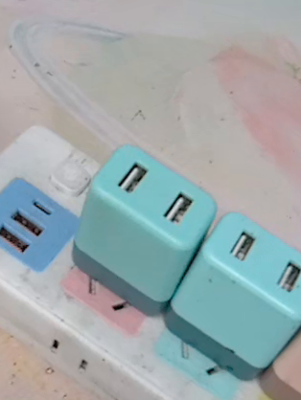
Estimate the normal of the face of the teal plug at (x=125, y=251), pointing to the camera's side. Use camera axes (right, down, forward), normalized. [-0.48, 0.59, -0.65]
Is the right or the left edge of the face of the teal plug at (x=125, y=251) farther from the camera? Left
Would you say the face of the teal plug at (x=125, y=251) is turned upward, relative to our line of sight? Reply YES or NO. NO
